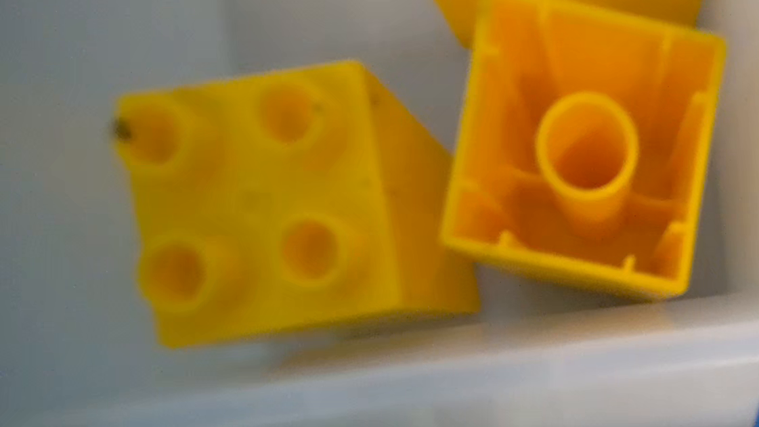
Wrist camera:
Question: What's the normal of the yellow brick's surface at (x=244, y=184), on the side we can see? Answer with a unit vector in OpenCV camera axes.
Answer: (-0.41, -0.15, -0.90)

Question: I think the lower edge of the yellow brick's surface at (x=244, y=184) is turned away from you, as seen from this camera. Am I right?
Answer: nope

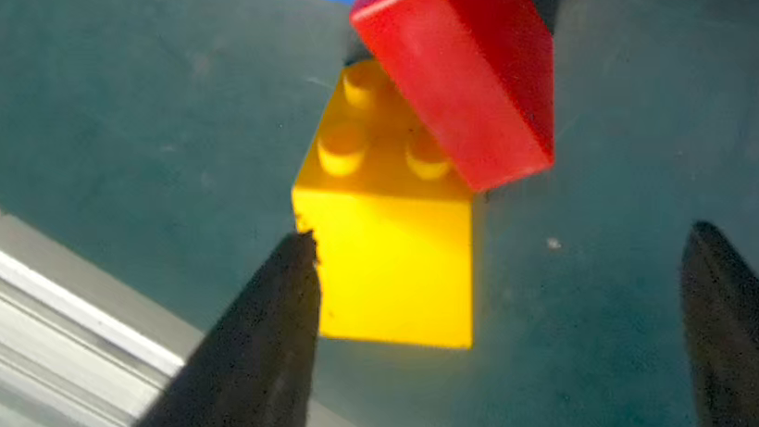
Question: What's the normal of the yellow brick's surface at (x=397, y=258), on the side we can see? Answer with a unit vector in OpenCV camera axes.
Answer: (-0.19, 0.75, -0.63)

